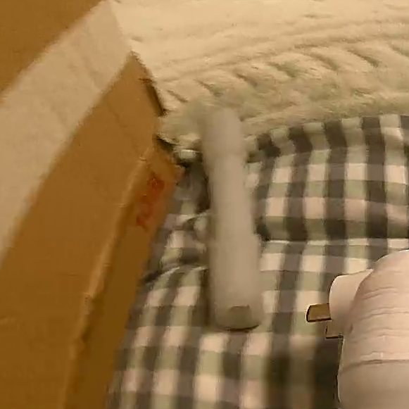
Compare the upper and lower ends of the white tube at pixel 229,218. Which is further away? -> the upper end
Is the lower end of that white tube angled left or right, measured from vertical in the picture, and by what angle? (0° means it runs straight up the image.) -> 5° right
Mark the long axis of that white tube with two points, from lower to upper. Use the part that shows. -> 243,330 and 222,105
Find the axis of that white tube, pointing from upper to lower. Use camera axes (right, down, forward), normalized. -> [0.05, 0.73, -0.68]
